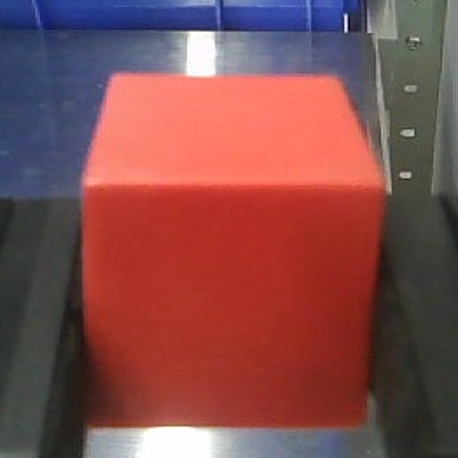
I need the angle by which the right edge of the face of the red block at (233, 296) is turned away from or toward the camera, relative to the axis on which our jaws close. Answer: away by 5 deg
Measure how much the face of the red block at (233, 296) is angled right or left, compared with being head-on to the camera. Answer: right by 7 deg
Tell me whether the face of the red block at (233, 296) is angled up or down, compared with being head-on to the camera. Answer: down
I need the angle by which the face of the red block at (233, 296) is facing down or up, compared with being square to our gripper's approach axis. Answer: down by 3 deg
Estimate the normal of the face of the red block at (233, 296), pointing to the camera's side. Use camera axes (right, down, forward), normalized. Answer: [0.09, 0.61, -0.79]
